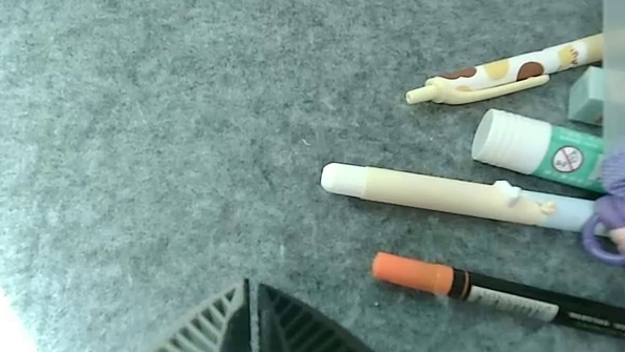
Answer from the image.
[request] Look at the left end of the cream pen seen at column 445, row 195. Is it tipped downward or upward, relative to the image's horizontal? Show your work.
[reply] Ends: left column 321, row 176; right column 591, row 218
Result: upward
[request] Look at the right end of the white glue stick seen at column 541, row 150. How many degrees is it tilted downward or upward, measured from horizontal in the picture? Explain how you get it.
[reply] Ends: right column 612, row 172; left column 476, row 131
Result: downward by 17 degrees
